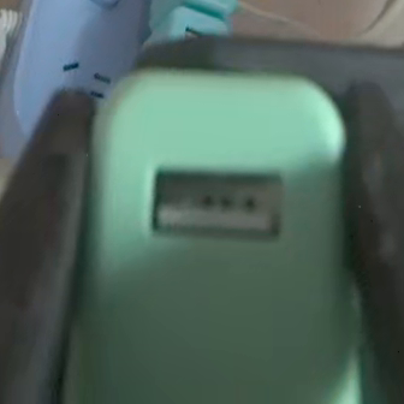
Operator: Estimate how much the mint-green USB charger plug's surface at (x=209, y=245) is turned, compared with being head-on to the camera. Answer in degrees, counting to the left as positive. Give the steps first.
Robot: Normal (right, down, forward): [0.06, 0.10, -0.99]
Result: -4
